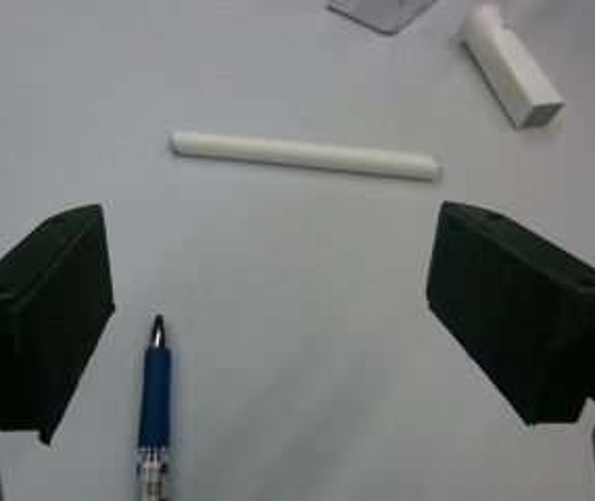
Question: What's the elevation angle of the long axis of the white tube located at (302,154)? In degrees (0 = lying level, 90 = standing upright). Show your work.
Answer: Ends: right (441,169); left (171,141)
Axis, left to right (right, down, forward): (0.99, 0.12, 0.03)
Up: (0.09, -0.53, -0.84)
Result: 0°

